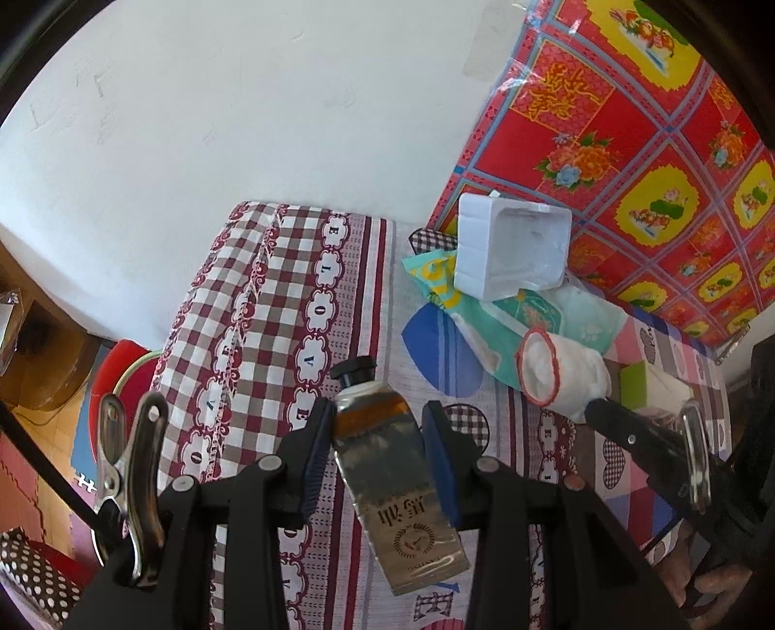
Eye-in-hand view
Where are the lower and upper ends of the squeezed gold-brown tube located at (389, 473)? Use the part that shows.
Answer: (431, 585) and (351, 357)
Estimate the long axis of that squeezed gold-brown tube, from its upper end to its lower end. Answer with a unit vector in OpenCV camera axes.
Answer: x=0.33, y=0.81, z=-0.48
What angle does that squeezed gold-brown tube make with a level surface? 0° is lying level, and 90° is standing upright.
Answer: 6 degrees.
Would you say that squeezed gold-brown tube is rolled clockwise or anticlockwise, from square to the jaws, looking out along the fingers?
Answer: Anticlockwise.
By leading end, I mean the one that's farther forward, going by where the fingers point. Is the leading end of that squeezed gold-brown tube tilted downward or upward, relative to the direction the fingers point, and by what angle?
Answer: Up by 46 degrees.
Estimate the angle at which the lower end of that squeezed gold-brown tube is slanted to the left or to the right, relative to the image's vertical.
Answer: Right by 19 degrees.
